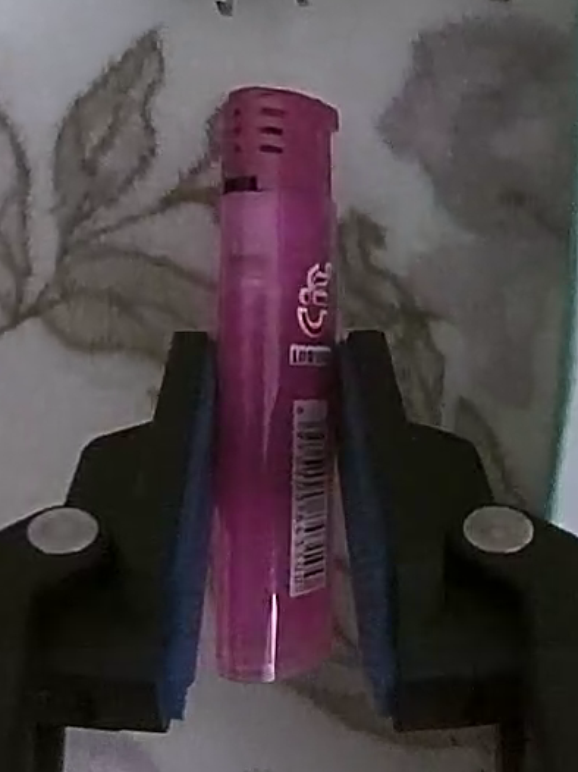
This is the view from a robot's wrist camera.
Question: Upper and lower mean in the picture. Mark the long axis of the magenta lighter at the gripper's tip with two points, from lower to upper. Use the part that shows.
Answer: (270, 680) and (278, 87)

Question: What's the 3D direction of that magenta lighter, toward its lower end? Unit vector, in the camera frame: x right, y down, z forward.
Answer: [-0.01, 1.00, 0.09]

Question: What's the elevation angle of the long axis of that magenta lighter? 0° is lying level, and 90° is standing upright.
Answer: 4°.

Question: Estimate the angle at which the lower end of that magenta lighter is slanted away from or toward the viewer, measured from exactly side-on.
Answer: Away by 6°.

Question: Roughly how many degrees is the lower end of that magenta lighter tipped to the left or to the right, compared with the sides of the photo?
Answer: Left by 1°.

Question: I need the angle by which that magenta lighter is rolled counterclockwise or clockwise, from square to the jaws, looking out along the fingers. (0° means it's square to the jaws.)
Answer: CW by 1°.

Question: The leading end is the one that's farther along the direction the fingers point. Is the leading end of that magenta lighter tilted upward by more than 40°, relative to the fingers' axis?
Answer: Yes.

